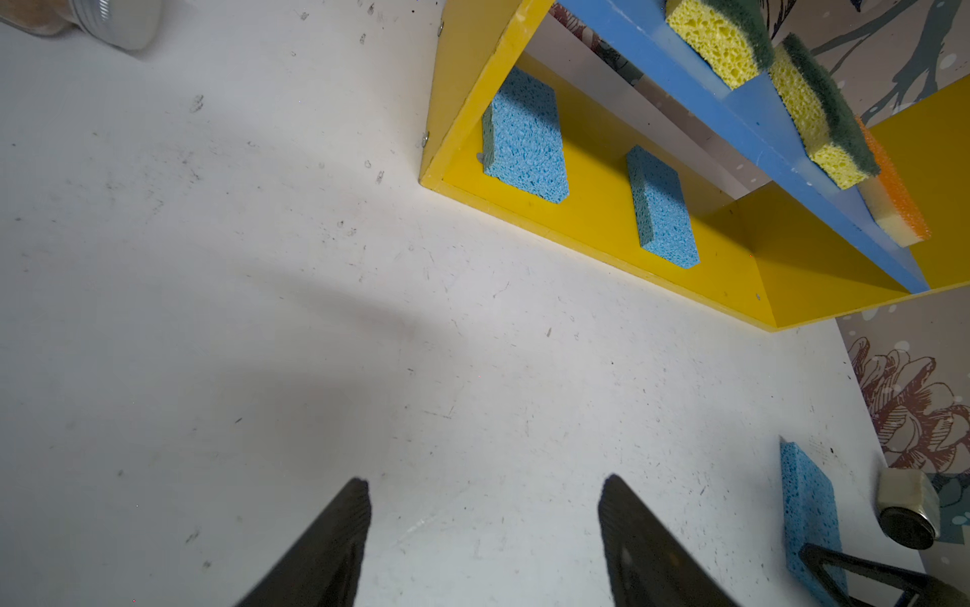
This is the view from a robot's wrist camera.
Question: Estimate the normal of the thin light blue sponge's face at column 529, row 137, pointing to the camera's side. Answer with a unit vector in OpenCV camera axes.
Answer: [0.51, -0.32, -0.80]

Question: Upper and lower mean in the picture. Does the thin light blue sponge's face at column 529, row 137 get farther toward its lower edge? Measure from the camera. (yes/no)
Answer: No.

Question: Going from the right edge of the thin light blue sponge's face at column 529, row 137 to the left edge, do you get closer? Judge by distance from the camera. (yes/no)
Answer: Yes.

